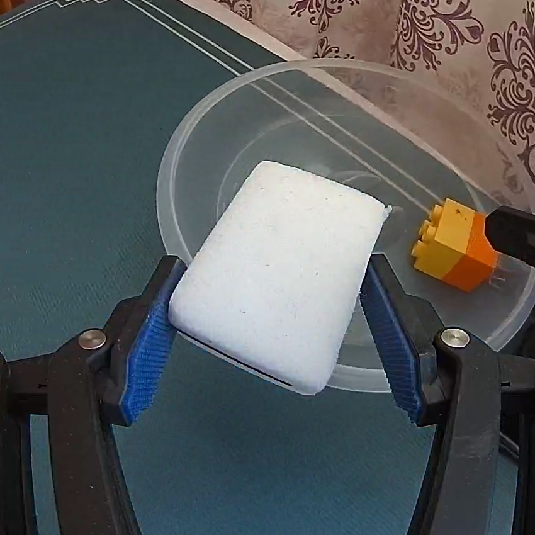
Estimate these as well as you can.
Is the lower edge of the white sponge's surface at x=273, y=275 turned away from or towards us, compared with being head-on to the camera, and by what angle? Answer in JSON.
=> {"direction": "towards", "degrees": 19}
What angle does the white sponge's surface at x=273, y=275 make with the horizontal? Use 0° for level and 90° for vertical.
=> 6°
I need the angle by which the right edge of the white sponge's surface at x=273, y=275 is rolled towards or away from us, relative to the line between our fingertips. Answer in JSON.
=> {"direction": "away", "degrees": 4}
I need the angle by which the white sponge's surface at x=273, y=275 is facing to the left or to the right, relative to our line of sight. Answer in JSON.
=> {"direction": "right", "degrees": 4}
